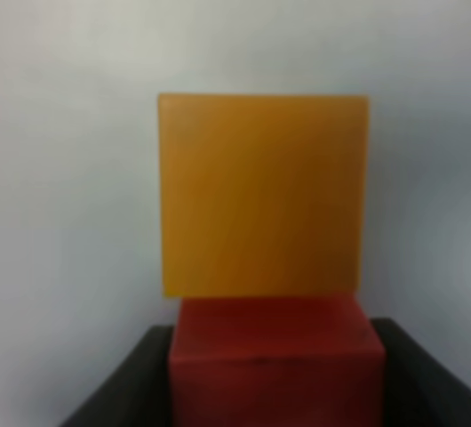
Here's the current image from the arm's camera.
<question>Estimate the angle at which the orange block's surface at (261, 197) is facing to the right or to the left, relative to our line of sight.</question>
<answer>Right by 6 degrees</answer>
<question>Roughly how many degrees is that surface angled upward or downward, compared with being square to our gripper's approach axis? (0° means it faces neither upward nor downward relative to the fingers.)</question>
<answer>Up by 11 degrees</answer>
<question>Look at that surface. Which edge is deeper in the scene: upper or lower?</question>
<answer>Lower</answer>
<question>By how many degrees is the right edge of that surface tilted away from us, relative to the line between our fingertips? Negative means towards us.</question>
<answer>3</answer>
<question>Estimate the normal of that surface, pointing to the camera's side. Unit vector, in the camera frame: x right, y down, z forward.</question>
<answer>(0.06, 0.21, -0.98)</answer>
